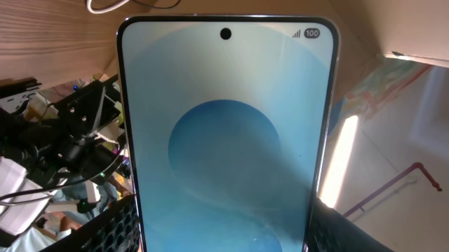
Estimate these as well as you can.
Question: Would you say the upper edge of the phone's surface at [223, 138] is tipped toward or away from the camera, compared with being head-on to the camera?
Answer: toward

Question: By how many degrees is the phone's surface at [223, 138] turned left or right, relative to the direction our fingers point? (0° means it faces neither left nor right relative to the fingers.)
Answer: 2° left

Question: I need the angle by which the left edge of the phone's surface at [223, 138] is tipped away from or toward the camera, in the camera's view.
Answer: 2° away

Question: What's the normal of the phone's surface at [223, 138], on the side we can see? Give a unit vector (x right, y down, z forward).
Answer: x=-0.03, y=0.29, z=-0.96

